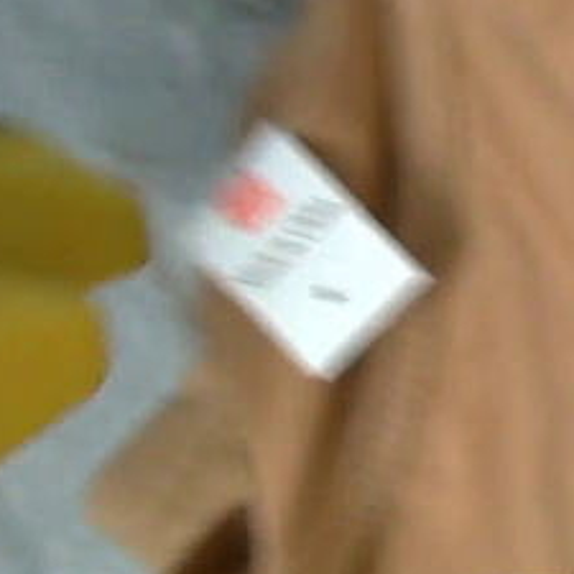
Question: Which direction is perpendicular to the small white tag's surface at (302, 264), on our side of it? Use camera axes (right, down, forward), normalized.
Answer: [-0.48, 0.16, -0.86]

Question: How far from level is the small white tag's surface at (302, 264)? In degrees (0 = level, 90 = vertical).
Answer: 25°

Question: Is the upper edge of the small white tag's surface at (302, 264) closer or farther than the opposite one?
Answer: Closer

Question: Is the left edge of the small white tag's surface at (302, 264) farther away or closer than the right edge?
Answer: Farther away

